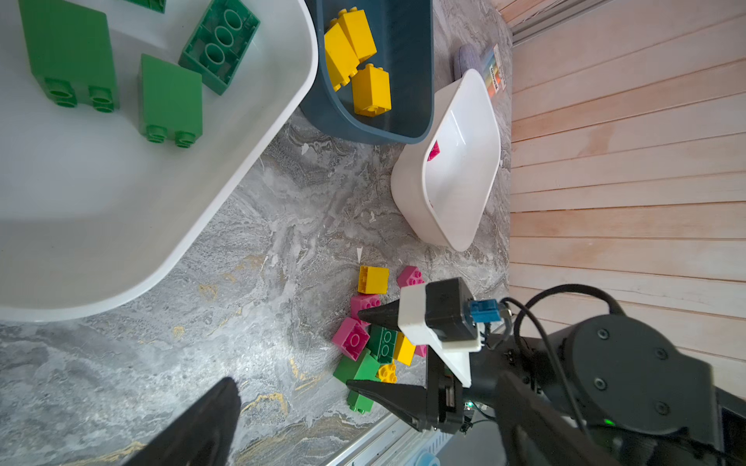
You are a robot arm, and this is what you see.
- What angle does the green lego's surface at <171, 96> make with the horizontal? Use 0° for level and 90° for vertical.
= 3°
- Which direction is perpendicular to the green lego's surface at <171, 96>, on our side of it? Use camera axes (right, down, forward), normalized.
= x=0.68, y=0.05, z=-0.73
